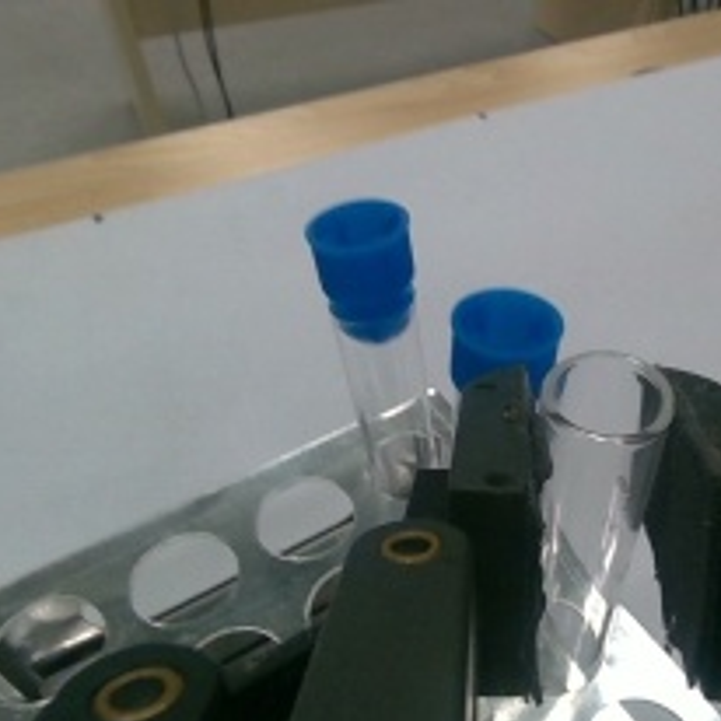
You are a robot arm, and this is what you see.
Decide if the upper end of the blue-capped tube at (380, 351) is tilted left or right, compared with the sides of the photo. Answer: left
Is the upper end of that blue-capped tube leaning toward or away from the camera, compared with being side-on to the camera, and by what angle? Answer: 44° toward
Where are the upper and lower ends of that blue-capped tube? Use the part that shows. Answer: (351, 201) and (409, 494)
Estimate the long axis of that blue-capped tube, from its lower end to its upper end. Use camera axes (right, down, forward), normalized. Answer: [-0.16, -0.72, -0.67]
